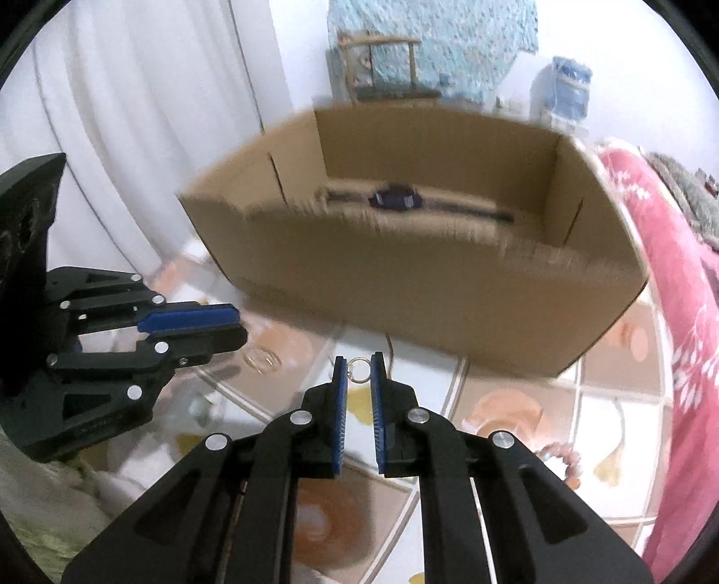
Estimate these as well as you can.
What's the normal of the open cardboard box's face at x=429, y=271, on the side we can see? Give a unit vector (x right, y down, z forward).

[-0.37, 0.76, -0.53]

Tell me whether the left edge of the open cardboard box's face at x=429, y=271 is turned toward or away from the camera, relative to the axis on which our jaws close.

Away

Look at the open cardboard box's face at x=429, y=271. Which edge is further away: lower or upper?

Lower

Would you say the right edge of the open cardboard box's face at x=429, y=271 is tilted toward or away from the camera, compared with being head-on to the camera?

Toward

